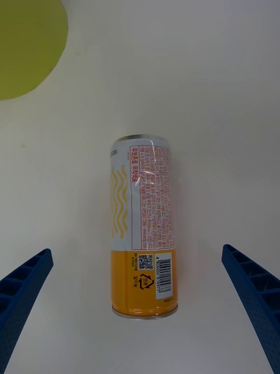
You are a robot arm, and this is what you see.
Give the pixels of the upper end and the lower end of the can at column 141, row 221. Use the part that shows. column 139, row 134 and column 145, row 318
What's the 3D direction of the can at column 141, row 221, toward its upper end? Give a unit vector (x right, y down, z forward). x=-0.03, y=-0.99, z=0.16
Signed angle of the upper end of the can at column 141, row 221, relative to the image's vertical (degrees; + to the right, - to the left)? -2
